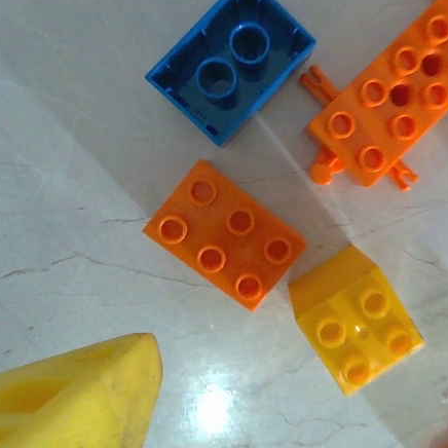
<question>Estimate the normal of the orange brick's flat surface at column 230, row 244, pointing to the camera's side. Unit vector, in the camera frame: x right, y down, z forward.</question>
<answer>(-0.07, 0.13, -0.99)</answer>
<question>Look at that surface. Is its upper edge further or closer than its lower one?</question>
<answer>Closer</answer>
